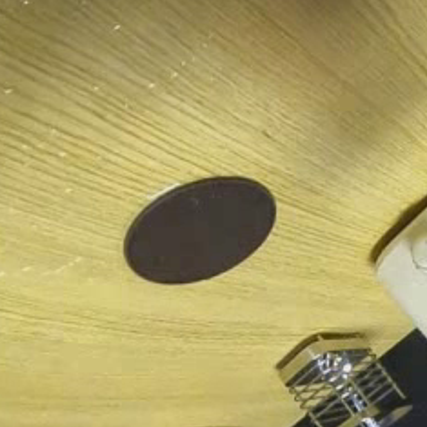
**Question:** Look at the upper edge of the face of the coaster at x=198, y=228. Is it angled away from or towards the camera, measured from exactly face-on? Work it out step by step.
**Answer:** Normal (right, down, forward): (0.34, 0.74, -0.58)
Result: Towards the camera

